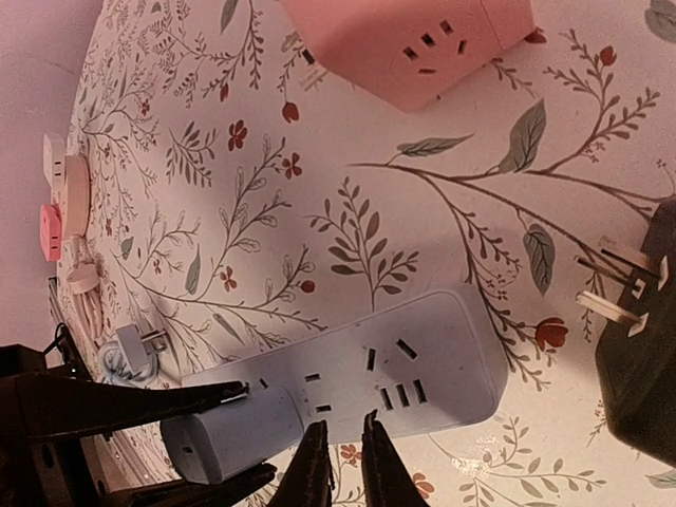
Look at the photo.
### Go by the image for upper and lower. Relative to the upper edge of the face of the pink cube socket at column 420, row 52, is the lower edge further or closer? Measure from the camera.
Further

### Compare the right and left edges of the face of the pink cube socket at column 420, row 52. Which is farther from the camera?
Right

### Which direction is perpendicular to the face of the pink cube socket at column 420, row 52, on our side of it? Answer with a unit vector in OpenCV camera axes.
[0.41, 0.90, -0.17]

